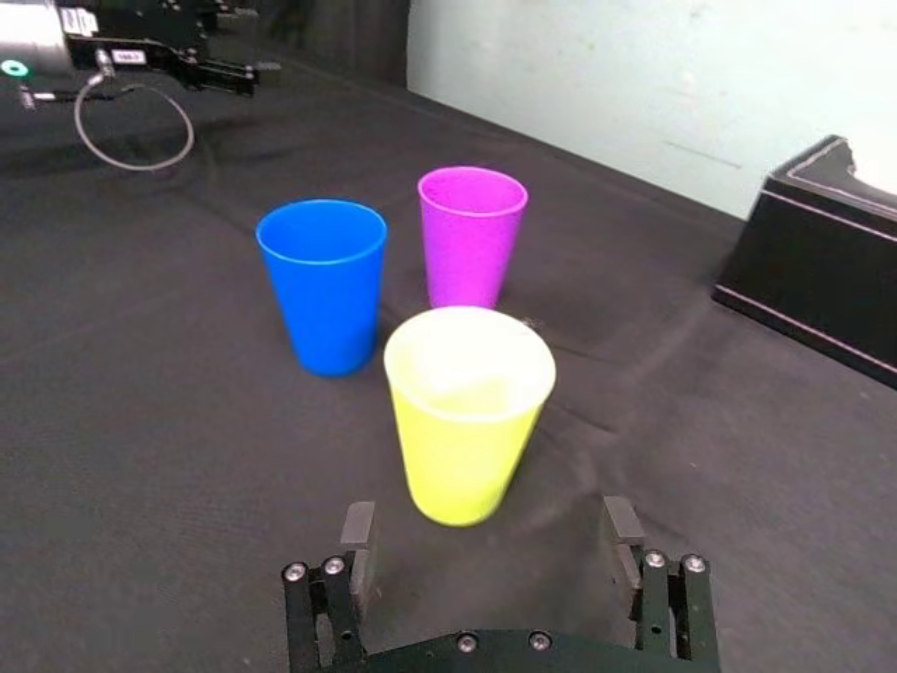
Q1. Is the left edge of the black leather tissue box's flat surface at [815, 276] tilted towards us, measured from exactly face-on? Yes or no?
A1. No.

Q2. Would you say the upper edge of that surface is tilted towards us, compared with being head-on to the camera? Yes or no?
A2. Yes.

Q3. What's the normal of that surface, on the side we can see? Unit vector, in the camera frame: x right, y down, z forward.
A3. x=-0.72, y=0.43, z=-0.55

